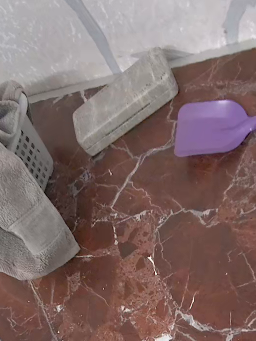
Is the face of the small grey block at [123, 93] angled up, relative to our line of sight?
Yes.
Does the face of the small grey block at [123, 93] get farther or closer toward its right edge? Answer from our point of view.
Closer.
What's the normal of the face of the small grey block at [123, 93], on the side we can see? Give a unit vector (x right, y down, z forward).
(-0.51, -0.50, -0.69)
